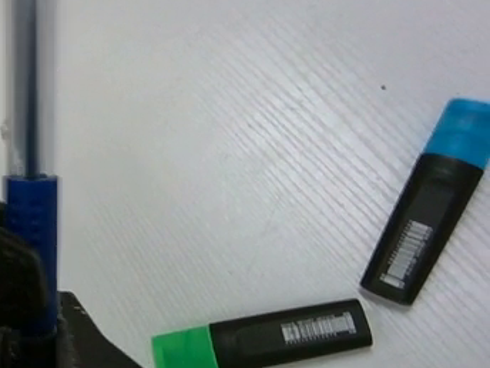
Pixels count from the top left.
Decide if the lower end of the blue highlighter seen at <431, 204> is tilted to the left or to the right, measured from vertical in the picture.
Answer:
To the left
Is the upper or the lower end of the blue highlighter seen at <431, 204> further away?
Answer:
The upper end
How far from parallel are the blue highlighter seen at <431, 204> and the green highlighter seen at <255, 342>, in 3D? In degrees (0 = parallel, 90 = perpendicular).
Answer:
50°
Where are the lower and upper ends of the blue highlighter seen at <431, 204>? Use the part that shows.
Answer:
<384, 298> and <482, 102>
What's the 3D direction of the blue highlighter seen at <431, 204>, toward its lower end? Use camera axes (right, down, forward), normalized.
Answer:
x=-0.41, y=0.88, z=-0.23
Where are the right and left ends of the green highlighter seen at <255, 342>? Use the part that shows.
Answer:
<367, 321> and <155, 361>
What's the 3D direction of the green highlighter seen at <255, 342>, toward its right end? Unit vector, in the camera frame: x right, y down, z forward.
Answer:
x=0.96, y=-0.27, z=0.02
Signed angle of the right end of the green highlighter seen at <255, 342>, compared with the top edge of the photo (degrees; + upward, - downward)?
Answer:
11
